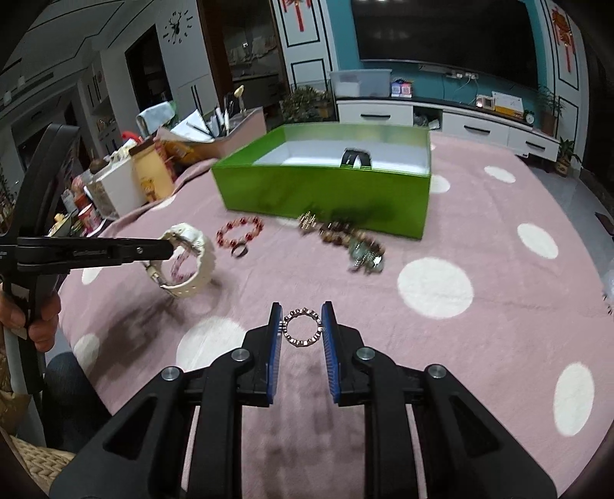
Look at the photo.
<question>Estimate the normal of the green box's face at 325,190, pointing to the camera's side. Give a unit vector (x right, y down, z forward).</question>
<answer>(-0.42, 0.65, -0.63)</answer>
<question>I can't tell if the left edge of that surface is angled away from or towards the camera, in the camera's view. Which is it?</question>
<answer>Away from the camera</answer>
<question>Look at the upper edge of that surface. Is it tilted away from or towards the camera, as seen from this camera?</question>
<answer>Towards the camera</answer>
